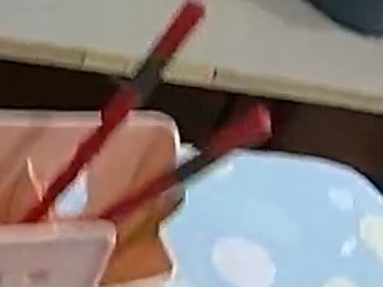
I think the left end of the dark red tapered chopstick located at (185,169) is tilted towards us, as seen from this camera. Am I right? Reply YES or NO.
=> NO
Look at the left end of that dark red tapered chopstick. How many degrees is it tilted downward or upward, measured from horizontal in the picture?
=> down by 33°
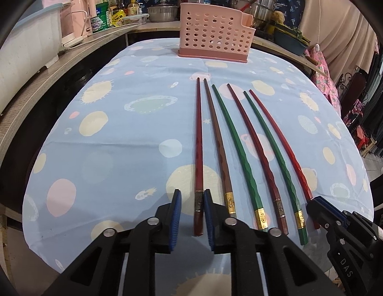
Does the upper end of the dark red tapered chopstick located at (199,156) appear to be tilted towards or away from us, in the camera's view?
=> away
